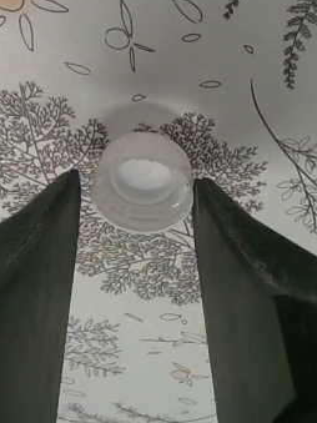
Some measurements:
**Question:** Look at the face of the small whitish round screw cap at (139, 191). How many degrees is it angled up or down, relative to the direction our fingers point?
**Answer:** 44 deg up

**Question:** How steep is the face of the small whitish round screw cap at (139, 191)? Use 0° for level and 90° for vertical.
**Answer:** 28 deg

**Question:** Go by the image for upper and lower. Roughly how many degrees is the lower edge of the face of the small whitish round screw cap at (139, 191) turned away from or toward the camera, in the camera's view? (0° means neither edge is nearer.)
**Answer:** 14 deg away

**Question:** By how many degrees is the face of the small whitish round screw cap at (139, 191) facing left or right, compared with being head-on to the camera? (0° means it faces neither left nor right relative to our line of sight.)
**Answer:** 4 deg left

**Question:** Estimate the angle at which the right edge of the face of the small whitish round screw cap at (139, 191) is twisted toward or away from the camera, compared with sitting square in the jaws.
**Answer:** 3 deg toward

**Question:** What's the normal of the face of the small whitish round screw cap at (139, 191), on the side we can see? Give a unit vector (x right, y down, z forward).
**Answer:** x=-0.03, y=0.27, z=-0.96

